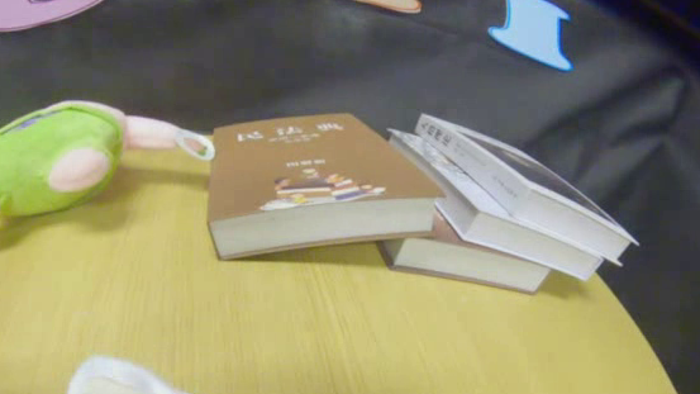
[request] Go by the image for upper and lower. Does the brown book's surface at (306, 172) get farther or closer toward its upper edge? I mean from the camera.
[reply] Farther
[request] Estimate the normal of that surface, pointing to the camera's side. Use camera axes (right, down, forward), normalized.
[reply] x=-0.01, y=-0.89, z=-0.46
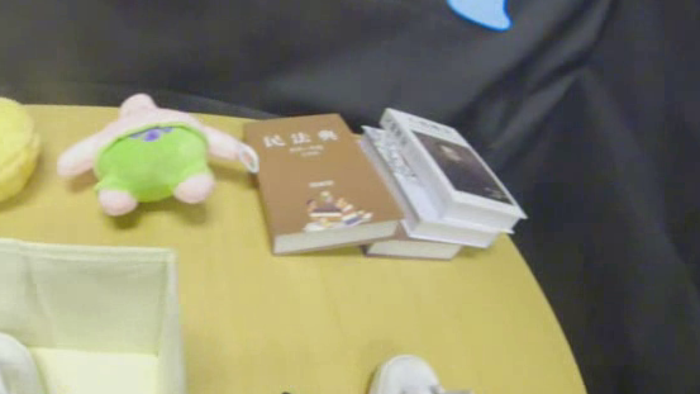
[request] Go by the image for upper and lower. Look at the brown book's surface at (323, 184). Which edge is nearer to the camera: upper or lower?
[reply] The lower edge
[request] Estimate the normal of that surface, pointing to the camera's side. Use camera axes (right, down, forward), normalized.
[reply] x=0.13, y=-0.75, z=-0.65
